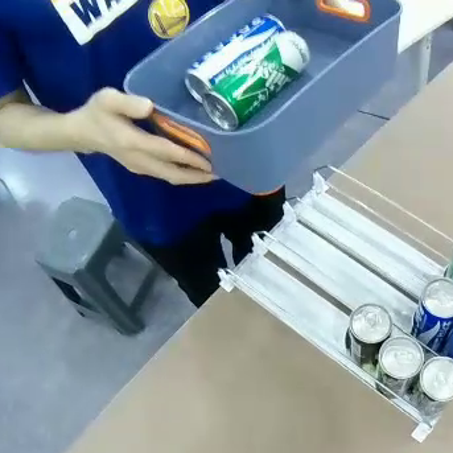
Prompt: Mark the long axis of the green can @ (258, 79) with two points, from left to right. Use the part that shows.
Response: (212, 120) and (304, 40)

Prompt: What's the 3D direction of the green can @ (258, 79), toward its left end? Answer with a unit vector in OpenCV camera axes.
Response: (-0.67, 0.71, -0.21)

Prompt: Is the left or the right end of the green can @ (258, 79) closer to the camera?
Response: left

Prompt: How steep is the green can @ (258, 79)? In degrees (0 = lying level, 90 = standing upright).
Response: 3 degrees

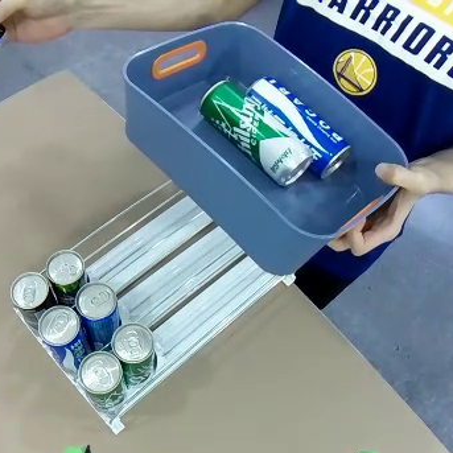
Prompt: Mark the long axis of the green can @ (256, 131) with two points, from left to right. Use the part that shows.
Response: (210, 88) and (301, 175)

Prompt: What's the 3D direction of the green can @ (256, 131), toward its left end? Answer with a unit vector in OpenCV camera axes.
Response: (-0.66, -0.72, 0.22)

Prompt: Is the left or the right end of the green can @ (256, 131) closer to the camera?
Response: right

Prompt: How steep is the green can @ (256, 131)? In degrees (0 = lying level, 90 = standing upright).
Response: 6 degrees

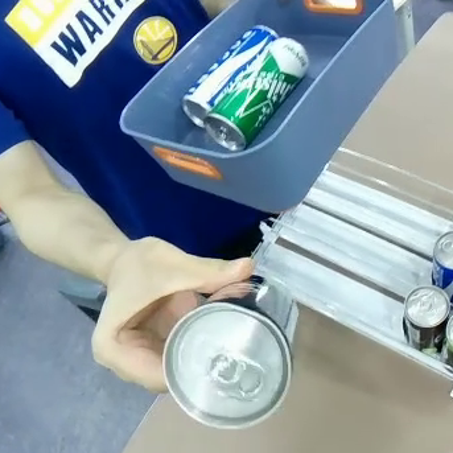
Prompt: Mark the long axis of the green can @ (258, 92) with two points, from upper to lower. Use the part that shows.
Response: (299, 43) and (218, 143)

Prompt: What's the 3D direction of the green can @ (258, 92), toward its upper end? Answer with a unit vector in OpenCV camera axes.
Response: (0.55, -0.82, 0.18)

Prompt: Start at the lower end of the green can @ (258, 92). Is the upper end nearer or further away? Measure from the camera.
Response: further away

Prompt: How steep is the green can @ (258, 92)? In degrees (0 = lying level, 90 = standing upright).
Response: 4 degrees

